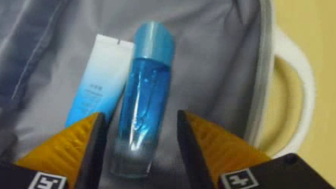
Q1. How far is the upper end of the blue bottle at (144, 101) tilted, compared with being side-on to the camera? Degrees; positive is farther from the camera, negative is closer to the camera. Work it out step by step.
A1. Ends: upper (157, 22); lower (130, 178)
Axis, lower to upper (right, down, forward): x=0.12, y=-0.99, z=0.07
Result: 2

